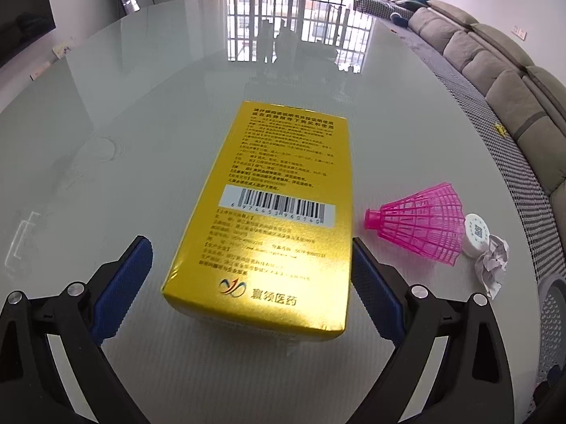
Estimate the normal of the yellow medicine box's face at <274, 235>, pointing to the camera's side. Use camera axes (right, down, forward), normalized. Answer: [0.12, -0.50, -0.86]
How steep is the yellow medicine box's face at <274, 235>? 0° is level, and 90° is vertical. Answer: 1 deg.
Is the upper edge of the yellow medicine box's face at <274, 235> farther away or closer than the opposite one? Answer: Farther away.
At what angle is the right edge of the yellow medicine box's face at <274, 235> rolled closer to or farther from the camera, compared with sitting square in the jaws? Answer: 1 deg closer to the camera.
